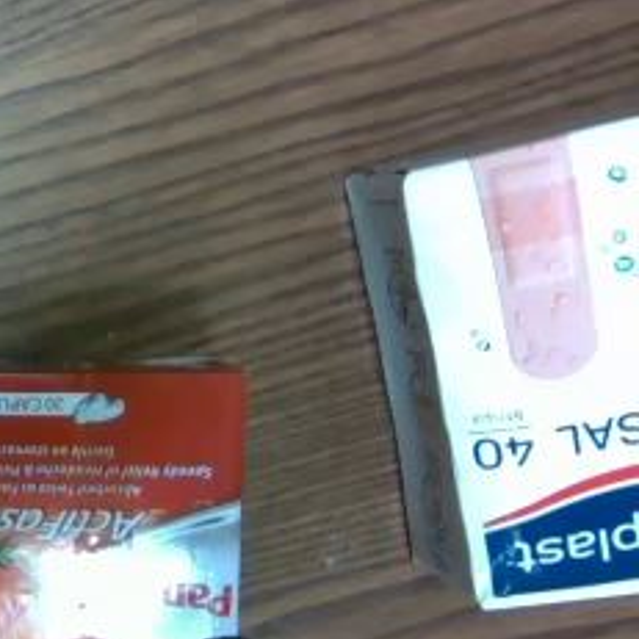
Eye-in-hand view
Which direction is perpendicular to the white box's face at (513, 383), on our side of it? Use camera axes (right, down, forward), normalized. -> (0.30, 0.09, -0.95)
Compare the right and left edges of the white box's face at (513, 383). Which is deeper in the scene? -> right
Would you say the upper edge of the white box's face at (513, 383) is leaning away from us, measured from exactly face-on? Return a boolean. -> false
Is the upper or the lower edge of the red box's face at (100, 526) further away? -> lower
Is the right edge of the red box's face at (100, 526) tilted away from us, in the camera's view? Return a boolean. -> true
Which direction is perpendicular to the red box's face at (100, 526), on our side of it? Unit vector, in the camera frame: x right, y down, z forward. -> (0.38, 0.08, -0.92)
